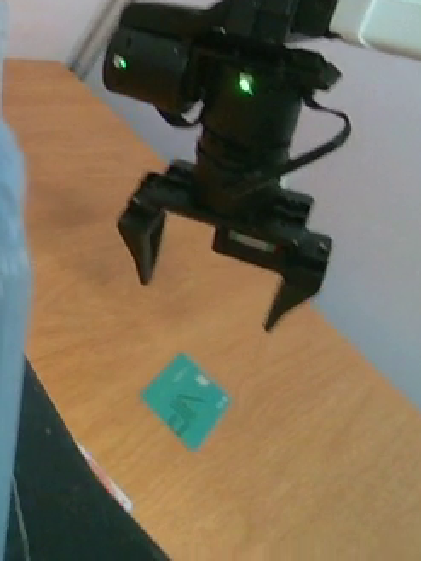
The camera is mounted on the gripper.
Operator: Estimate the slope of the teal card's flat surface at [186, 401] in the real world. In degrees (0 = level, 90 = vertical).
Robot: 0°
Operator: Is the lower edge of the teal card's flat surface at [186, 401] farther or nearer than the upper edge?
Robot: Nearer
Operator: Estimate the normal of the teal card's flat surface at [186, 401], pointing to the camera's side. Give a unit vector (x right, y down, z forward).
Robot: (0.59, -0.66, -0.48)
